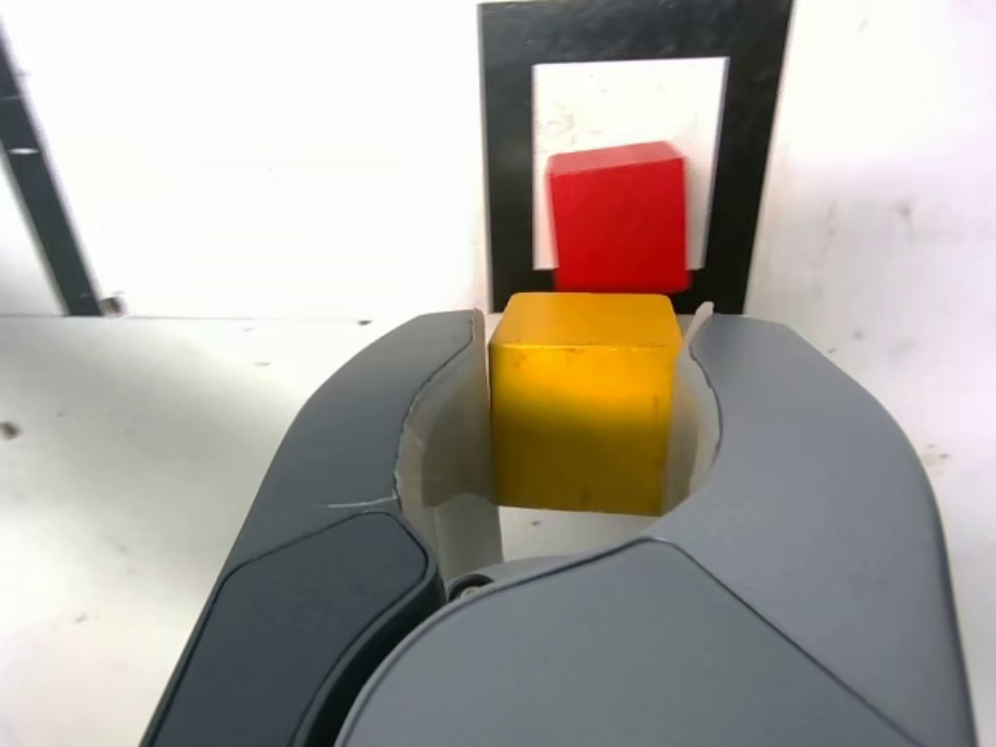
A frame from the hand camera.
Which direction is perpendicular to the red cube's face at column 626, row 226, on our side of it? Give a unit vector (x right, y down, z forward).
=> (-0.11, 0.41, -0.91)
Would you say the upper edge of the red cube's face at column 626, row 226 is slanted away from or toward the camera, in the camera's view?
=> Toward
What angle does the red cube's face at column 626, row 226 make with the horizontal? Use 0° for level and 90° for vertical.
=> 3°
